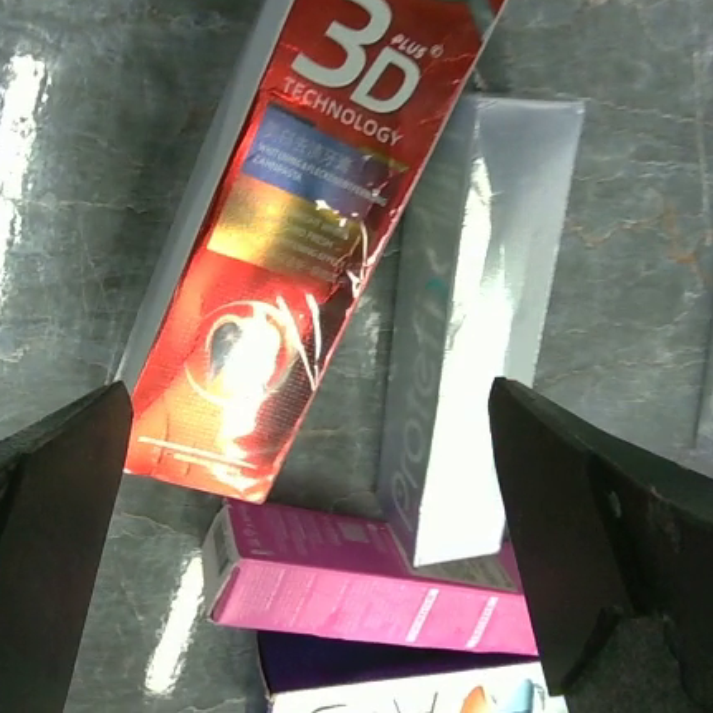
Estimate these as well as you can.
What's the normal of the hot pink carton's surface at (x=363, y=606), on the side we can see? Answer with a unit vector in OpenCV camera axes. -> (0.30, 0.39, -0.87)
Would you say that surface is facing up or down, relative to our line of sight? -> down
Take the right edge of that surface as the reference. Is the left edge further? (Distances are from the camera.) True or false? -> false
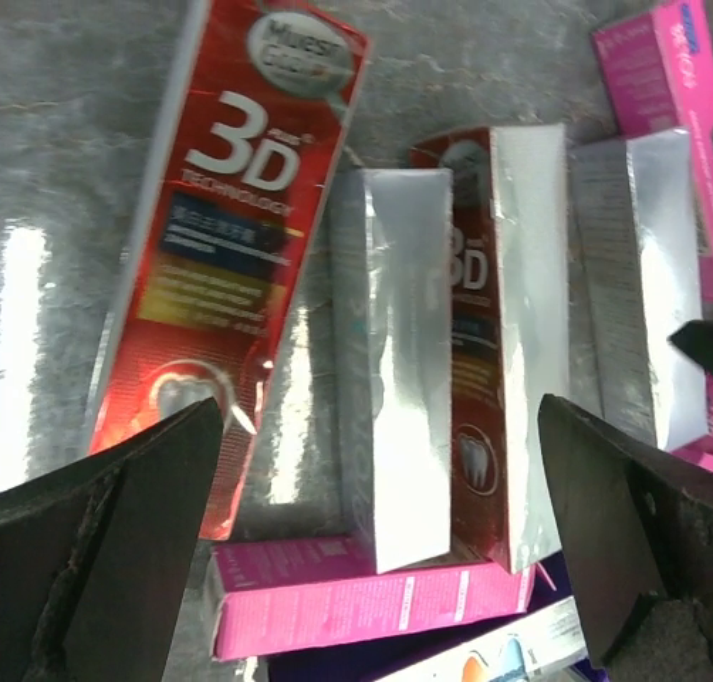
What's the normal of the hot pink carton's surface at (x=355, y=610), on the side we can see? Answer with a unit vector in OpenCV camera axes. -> (0.35, 0.18, -0.92)
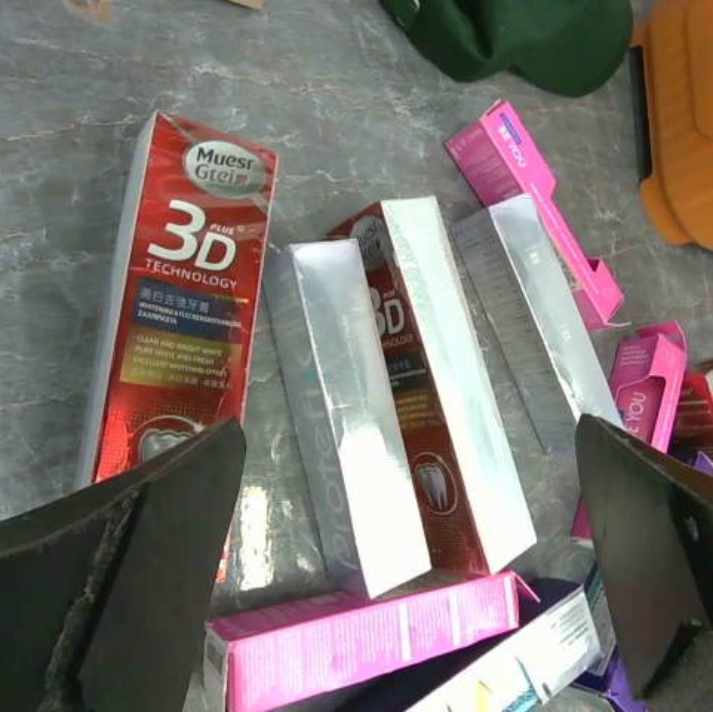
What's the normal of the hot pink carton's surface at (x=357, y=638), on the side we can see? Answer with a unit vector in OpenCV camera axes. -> (0.46, -0.14, -0.88)
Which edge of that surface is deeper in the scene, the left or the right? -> the right edge
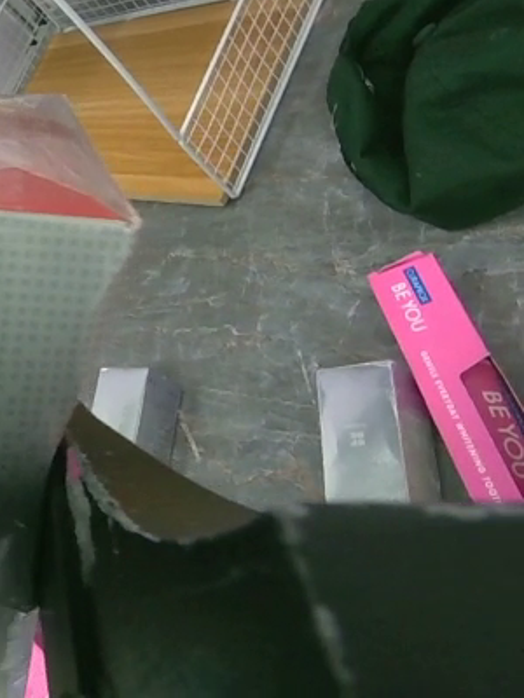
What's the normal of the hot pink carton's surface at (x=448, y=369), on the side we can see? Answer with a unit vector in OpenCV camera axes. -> (-0.37, -0.36, -0.86)
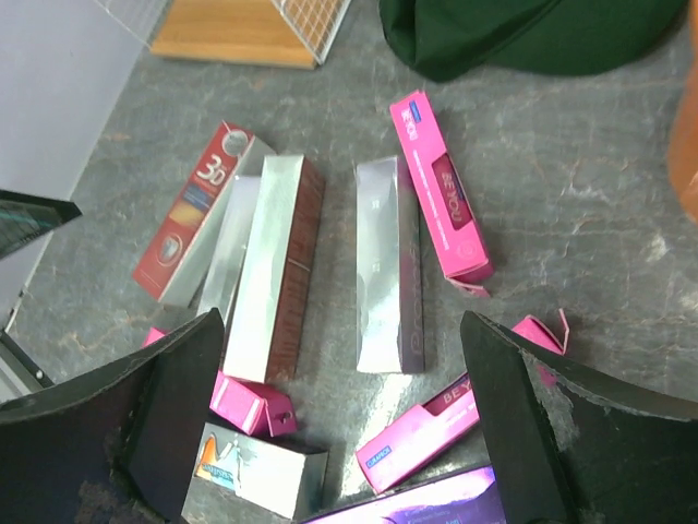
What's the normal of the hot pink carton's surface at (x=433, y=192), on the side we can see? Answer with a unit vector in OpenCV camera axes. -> (-0.40, -0.24, -0.89)
